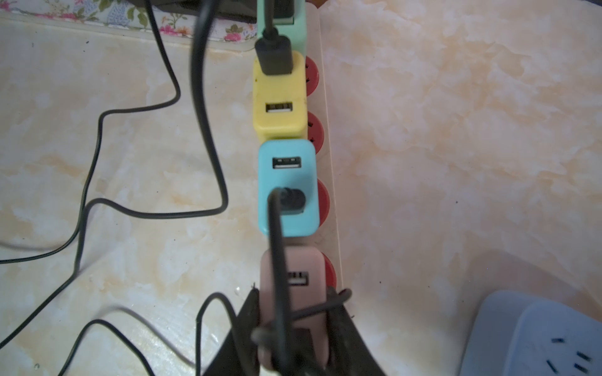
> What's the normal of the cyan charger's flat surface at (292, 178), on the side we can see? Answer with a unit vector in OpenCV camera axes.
[0.04, -0.22, -0.98]
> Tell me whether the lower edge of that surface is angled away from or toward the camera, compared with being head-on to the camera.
Toward.
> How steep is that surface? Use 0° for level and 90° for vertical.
1°.
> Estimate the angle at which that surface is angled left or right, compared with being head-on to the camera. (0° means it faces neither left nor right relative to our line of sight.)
0°.
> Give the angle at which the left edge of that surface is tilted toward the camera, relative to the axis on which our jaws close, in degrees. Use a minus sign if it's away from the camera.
1
